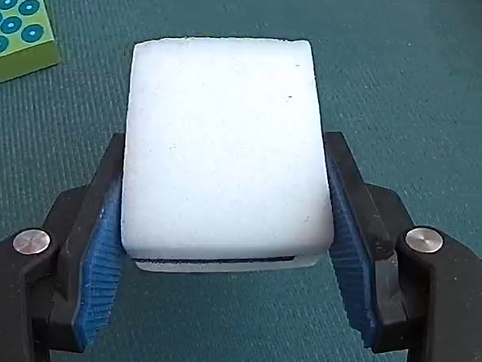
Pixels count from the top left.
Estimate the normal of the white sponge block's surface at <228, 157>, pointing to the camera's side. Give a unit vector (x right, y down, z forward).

[0.10, -0.32, -0.94]

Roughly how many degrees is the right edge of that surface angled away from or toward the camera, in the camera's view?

away by 5°

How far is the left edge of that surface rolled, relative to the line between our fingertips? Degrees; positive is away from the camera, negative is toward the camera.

-4

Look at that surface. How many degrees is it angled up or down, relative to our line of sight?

up by 21°

